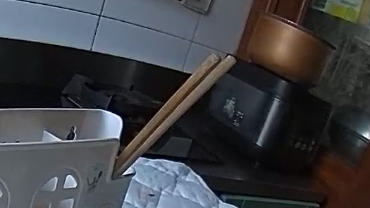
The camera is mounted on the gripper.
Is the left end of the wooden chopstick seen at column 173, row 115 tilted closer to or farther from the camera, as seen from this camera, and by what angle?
26° farther
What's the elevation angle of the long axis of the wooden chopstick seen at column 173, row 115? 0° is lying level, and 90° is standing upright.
61°
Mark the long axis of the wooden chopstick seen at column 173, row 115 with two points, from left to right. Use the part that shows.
column 112, row 174 and column 234, row 57
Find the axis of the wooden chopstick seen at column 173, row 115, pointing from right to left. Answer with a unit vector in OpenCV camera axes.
x=-0.66, y=0.64, z=0.38
